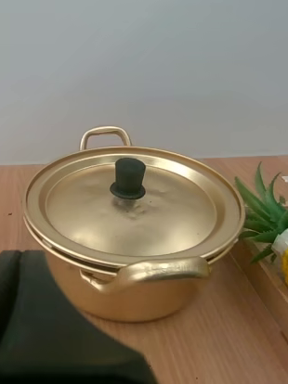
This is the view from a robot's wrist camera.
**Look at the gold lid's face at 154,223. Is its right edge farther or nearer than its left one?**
Farther

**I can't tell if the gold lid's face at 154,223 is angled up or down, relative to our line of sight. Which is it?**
Up

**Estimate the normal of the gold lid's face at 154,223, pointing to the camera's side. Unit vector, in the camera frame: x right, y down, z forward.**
(0.08, -0.84, -0.54)

